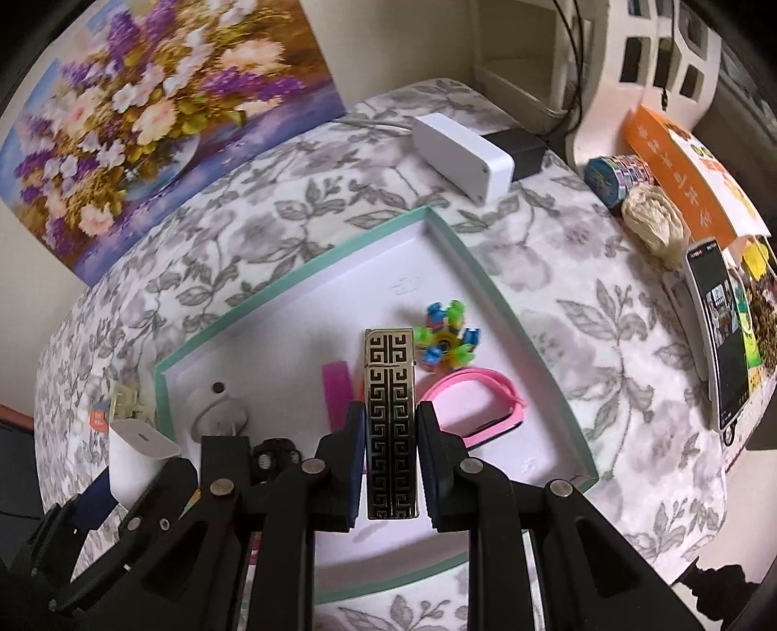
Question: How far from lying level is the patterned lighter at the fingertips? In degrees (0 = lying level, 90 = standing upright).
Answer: 6°

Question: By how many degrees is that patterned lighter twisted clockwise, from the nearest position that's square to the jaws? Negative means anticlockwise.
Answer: -3

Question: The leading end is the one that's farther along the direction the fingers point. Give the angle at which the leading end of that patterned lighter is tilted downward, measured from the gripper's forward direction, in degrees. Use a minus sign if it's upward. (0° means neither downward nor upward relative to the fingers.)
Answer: -61

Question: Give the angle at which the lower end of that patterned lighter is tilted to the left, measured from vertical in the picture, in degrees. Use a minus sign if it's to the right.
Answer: -2

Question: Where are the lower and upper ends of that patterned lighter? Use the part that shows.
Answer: (396, 519) and (388, 329)

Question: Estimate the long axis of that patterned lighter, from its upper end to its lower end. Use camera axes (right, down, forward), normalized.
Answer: x=0.04, y=0.95, z=-0.30

